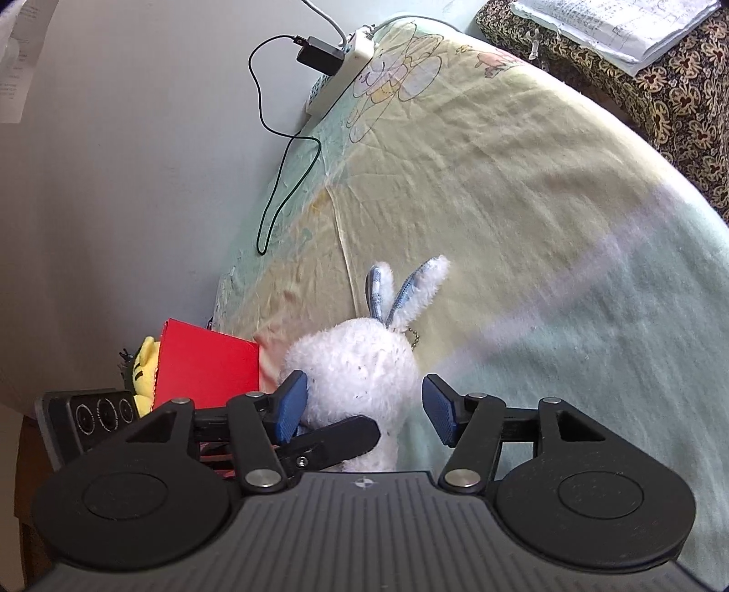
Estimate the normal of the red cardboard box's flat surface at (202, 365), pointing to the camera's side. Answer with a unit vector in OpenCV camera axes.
[0.61, -0.57, -0.55]
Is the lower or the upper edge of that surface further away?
Upper
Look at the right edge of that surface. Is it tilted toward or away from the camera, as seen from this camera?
Away
